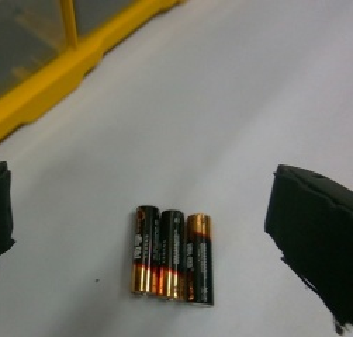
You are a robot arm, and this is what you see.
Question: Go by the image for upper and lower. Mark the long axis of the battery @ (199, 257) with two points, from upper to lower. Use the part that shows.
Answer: (199, 214) and (199, 304)

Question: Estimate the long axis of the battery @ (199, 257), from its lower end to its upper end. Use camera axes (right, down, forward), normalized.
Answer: [0.02, -0.90, 0.44]

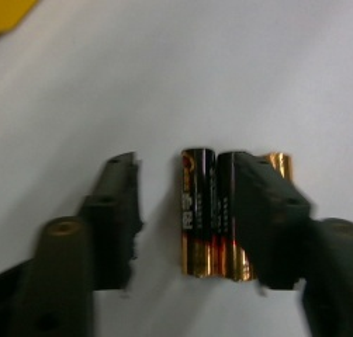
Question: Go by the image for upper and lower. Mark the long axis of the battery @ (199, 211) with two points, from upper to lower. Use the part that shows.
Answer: (200, 149) and (197, 277)

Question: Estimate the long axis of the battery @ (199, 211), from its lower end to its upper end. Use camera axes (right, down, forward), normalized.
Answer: [0.03, -0.99, 0.14]

